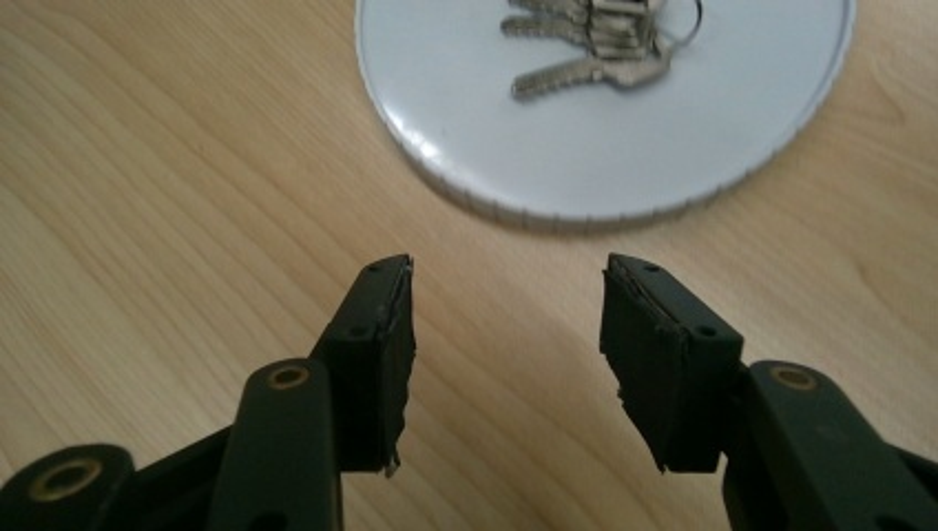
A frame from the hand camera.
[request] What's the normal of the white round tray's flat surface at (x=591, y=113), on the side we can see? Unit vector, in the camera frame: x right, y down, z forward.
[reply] (-0.14, -0.24, -0.96)
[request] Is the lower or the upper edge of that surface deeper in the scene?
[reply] Upper
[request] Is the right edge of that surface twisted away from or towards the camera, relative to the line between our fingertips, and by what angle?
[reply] 9 deg towards
